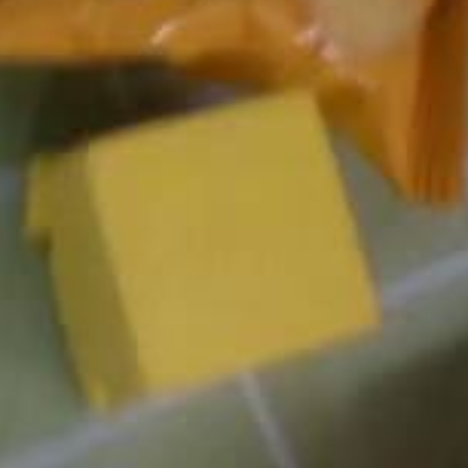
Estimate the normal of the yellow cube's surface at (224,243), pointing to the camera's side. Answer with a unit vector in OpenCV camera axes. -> [0.33, -0.20, -0.92]
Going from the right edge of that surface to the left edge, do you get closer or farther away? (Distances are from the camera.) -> Closer.
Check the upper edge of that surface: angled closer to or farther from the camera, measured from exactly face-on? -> Farther.
